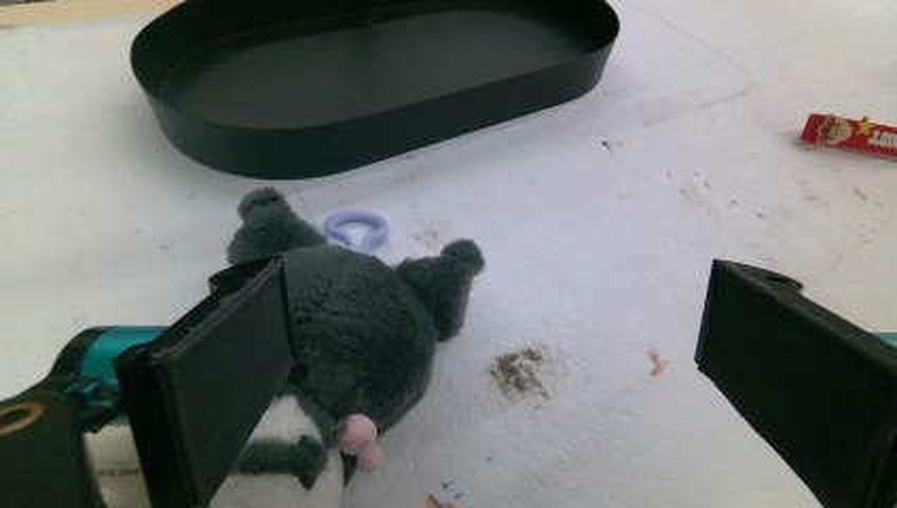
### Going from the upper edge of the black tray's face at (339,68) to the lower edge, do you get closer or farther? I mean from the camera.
closer

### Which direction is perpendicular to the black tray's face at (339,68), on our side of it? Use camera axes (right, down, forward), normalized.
[0.11, -0.60, -0.79]

